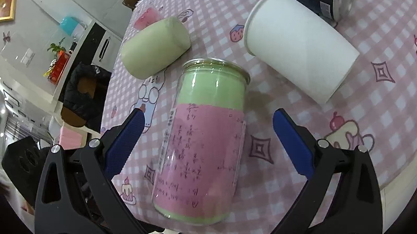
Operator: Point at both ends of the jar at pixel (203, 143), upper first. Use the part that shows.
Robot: (220, 59) and (185, 223)
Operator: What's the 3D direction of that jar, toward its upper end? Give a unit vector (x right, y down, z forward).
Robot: [0.19, -0.96, 0.19]
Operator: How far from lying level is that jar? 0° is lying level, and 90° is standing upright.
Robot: 1 degree
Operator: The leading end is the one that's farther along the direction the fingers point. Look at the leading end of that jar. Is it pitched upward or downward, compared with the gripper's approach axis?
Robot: Upward
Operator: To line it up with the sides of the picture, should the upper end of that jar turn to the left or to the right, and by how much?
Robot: Turn it 12 degrees to the left
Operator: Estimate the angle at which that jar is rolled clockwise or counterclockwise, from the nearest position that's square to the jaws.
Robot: 15 degrees clockwise
